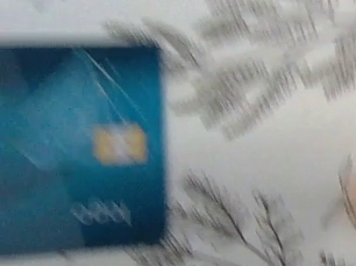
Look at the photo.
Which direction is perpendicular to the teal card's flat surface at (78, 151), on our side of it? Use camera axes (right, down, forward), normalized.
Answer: (-0.34, -0.11, -0.93)
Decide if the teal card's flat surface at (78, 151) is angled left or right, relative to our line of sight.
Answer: left
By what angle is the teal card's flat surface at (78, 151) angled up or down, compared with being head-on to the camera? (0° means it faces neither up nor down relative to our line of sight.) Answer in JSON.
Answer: {"direction": "up", "degrees": 5}
